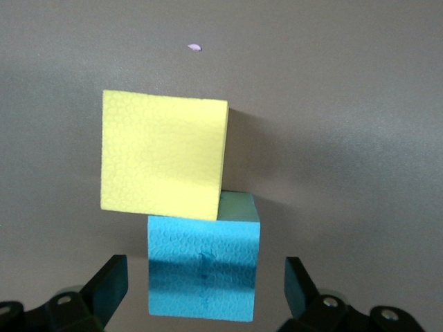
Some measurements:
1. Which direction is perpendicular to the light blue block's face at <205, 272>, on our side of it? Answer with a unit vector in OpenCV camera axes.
[-0.03, 0.16, -0.99]
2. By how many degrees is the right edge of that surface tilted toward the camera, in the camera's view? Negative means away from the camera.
6
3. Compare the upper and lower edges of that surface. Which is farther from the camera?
Lower
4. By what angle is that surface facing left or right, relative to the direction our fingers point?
Left by 1 degree
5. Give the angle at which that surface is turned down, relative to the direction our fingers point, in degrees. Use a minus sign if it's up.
5
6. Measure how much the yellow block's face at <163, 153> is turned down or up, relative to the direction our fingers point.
Down by 5 degrees
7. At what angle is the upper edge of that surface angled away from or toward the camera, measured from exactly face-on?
Toward by 7 degrees
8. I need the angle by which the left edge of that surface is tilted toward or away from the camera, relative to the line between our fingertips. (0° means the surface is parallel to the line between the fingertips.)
Away by 1 degree
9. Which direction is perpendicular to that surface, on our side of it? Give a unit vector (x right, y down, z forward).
[-0.02, 0.17, -0.99]
